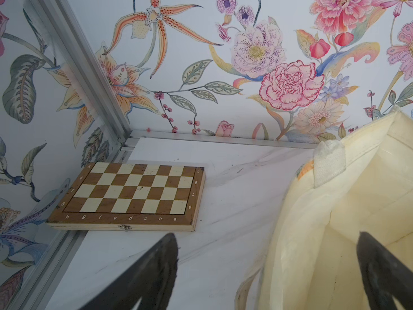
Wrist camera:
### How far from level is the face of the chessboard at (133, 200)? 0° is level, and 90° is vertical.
1 degree

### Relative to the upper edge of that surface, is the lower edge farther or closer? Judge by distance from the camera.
Closer

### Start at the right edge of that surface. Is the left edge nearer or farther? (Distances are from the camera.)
Farther

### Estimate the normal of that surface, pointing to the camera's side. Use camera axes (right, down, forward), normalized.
x=-0.11, y=-0.60, z=-0.79

